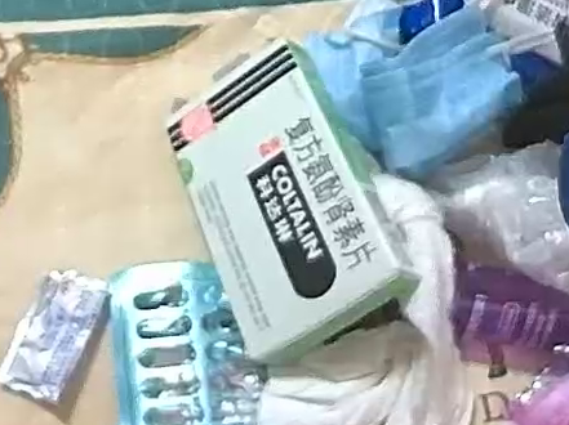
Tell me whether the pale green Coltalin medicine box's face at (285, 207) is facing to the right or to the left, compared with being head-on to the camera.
left

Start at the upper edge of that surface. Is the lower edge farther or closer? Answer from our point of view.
closer

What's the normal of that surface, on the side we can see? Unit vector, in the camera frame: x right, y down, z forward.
[-0.52, -0.25, -0.81]

